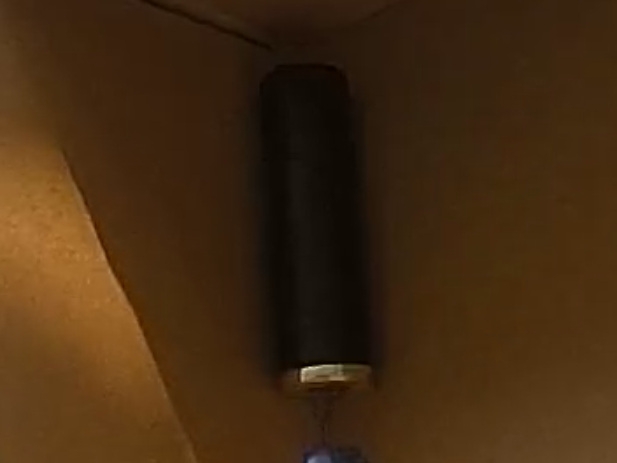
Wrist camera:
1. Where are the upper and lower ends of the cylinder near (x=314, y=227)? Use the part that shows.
(x=299, y=64) and (x=327, y=389)
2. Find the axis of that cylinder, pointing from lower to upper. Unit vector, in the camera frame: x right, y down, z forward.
(-0.08, -0.93, 0.36)
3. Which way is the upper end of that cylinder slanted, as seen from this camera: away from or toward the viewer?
Away from the viewer.
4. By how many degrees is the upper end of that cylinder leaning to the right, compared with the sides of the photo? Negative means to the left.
-5
